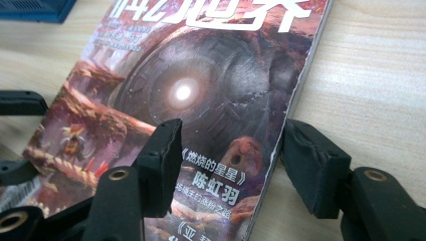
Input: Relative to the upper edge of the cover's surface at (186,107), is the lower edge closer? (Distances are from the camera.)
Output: yep
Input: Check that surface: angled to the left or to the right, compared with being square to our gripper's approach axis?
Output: left
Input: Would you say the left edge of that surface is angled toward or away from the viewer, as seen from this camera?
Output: away
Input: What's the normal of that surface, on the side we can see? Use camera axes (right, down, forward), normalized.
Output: x=-0.34, y=-0.34, z=-0.88
